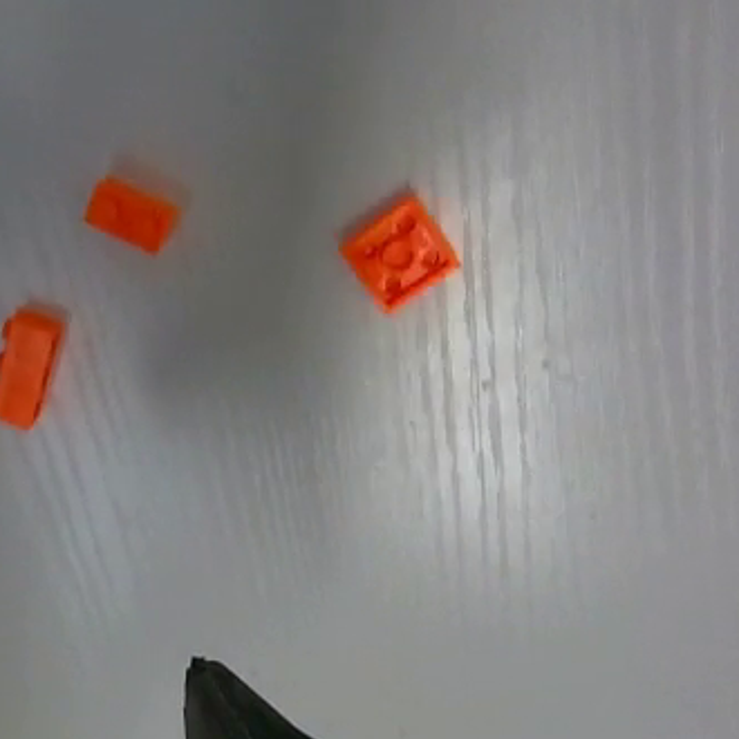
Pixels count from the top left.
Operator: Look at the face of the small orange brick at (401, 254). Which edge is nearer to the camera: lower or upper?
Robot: Upper.
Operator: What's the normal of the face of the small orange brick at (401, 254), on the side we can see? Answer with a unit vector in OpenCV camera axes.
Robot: [-0.01, 0.34, -0.94]
